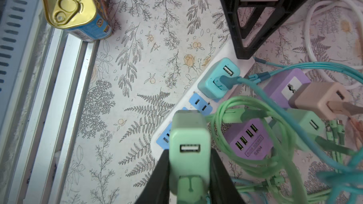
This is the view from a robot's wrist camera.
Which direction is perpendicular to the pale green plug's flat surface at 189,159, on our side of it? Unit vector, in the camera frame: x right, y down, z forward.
x=-0.01, y=0.14, z=-0.99

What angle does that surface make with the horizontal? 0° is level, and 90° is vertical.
6 deg.

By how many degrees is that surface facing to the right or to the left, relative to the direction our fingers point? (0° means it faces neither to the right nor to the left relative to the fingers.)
2 deg right.

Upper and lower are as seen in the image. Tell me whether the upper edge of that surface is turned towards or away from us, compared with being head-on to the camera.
Towards.

